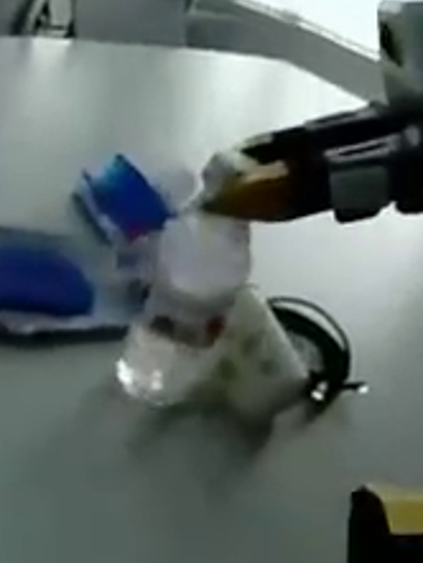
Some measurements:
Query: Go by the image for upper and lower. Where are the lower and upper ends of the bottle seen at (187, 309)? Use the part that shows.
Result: (149, 404) and (221, 214)
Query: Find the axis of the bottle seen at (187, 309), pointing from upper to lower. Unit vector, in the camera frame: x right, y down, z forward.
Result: (-0.31, 0.82, 0.48)
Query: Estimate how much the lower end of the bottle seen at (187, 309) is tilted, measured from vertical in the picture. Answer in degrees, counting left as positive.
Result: 21
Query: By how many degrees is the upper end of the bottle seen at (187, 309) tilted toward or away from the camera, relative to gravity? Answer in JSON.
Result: {"direction": "away", "degrees": 6}
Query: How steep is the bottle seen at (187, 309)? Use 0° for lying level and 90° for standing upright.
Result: 84 degrees
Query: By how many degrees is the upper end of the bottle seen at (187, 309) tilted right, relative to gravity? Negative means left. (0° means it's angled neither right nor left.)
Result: 0
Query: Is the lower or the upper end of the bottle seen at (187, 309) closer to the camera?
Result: upper
